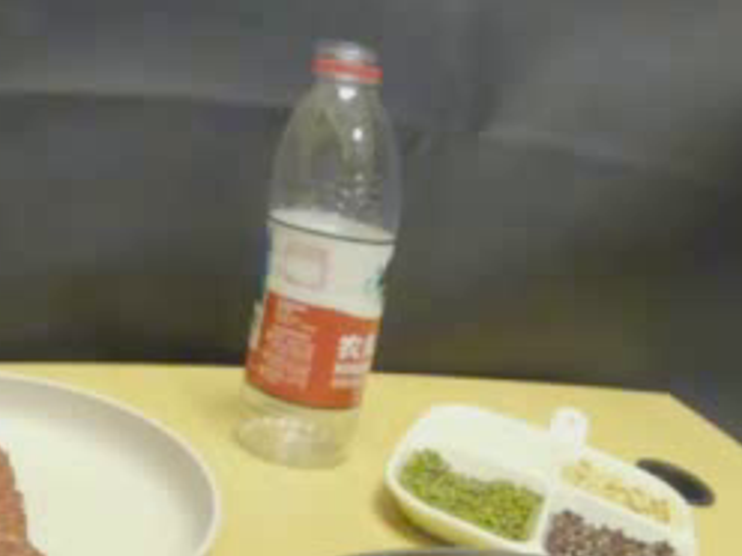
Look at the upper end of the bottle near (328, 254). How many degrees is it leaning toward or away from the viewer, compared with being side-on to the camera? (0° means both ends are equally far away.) Toward by 1°.
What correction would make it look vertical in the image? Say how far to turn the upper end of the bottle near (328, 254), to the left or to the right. Turn it left by 7°.
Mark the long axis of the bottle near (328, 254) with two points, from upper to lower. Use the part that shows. (345, 42) and (289, 465)
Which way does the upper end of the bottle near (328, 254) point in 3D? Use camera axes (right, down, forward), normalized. (0.18, -0.98, -0.04)
